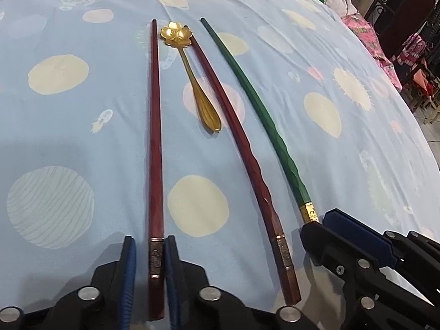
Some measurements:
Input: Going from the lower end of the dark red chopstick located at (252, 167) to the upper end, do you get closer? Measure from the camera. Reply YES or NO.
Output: NO
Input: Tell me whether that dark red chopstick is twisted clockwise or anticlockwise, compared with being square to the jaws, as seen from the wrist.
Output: anticlockwise
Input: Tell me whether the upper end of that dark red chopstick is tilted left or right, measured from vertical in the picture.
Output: left
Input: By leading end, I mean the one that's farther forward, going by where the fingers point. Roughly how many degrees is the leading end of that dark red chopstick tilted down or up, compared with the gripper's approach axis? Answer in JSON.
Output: {"direction": "up", "degrees": 48}
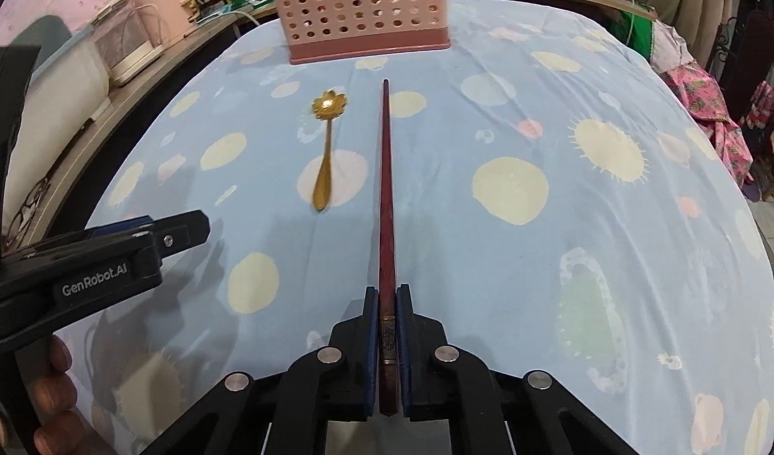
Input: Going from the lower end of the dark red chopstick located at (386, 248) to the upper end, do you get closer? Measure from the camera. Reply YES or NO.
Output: NO
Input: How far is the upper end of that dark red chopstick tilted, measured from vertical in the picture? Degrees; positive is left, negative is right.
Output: 1
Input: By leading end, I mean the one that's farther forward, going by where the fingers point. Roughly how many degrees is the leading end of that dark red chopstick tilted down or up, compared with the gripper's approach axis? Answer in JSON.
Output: {"direction": "up", "degrees": 36}
